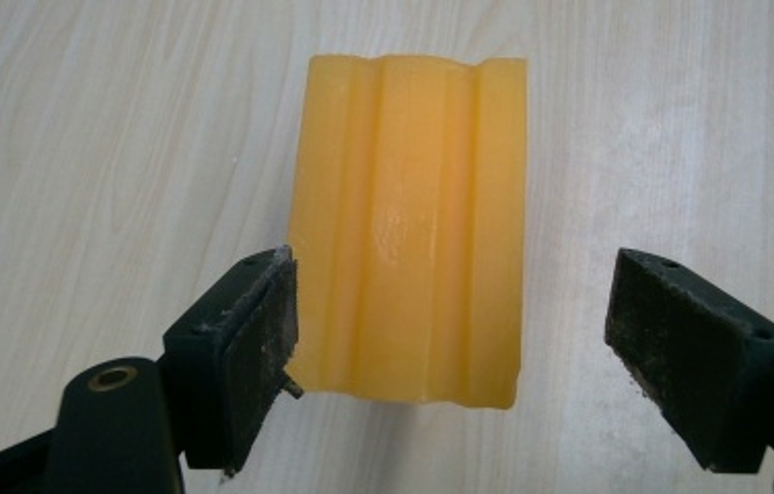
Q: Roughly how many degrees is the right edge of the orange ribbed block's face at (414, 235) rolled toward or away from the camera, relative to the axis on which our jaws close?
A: Toward the camera by 4 degrees
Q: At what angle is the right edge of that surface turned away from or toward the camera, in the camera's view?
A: Toward the camera by 4 degrees
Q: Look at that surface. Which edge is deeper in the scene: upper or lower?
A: The upper edge
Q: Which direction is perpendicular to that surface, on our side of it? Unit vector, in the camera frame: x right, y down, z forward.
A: [-0.12, -0.17, -0.98]
